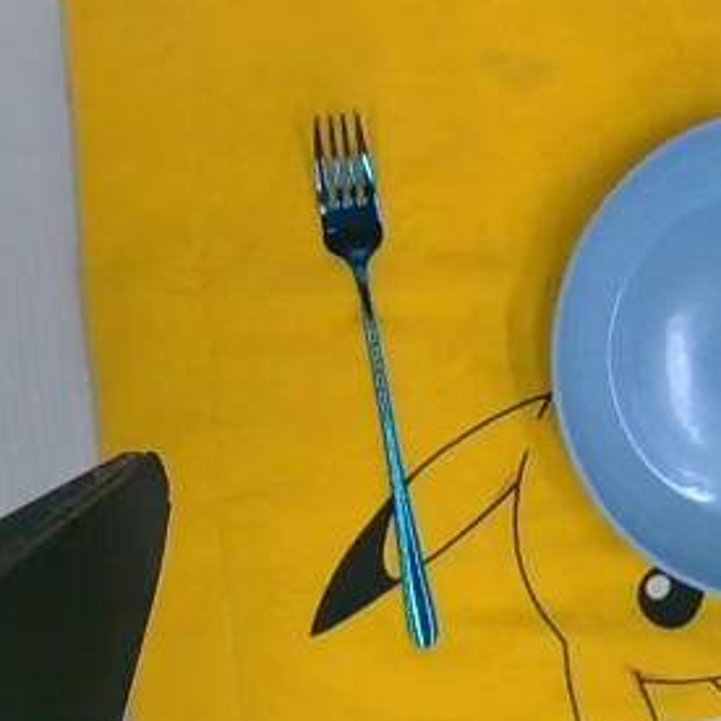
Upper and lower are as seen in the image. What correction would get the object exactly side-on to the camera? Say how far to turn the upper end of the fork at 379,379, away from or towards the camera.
turn it away from the camera by 5°
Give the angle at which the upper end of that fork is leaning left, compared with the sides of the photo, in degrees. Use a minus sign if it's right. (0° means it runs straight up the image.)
10
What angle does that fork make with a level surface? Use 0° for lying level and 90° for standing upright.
1°
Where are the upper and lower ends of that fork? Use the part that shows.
332,113 and 427,649
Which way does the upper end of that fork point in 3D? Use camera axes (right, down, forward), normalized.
[-0.18, -0.98, -0.07]
